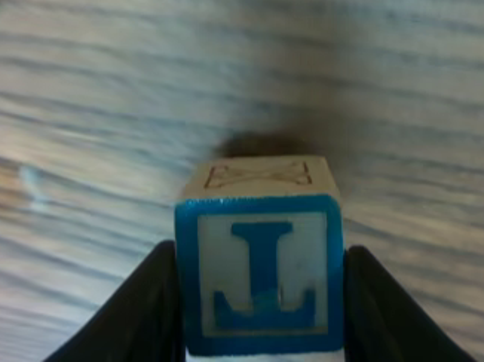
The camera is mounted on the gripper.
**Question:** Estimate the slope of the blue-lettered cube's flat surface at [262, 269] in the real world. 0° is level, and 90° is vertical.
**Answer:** 9 degrees

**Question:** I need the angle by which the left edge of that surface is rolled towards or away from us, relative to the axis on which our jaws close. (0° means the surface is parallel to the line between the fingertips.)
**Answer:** 1 degree towards

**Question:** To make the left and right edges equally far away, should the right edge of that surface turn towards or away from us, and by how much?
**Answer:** turn it 1 degree away from us

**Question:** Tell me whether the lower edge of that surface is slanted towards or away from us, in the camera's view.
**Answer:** away

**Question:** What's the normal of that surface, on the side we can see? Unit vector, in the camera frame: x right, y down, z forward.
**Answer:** x=-0.06, y=0.17, z=-0.98

